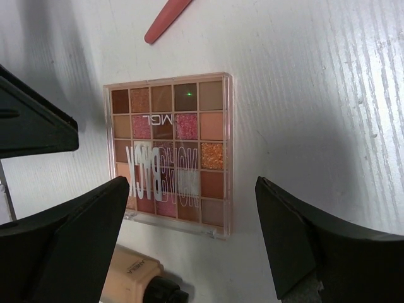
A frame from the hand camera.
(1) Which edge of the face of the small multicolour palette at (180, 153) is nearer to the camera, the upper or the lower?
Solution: The upper edge
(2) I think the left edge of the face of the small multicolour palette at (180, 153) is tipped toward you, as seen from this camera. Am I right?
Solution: No
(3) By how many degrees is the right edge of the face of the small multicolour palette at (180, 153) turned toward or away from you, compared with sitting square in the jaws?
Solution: 26° toward me
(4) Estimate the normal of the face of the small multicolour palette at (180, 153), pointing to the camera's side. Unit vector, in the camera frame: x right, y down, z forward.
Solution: x=-0.44, y=0.12, z=-0.89
